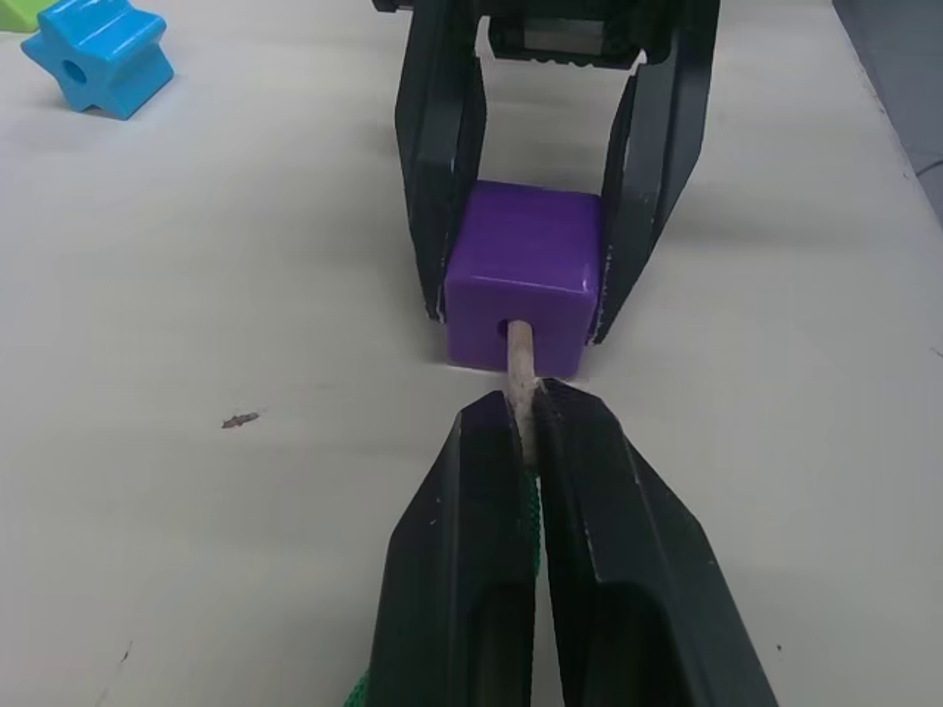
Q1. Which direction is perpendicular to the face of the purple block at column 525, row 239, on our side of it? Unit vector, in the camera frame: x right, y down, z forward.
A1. (0.03, -0.56, -0.83)

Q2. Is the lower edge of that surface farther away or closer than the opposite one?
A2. Closer.

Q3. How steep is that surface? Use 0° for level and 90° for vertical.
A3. 2 degrees.

